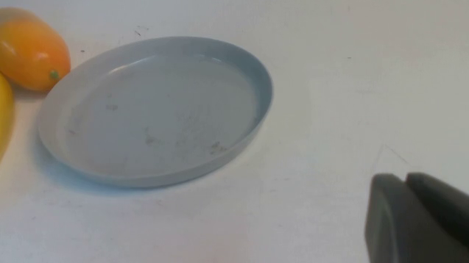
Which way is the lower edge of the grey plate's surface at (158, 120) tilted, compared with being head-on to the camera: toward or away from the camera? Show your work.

Normal (right, down, forward): (-0.09, -0.73, -0.68)
Result: Toward the camera

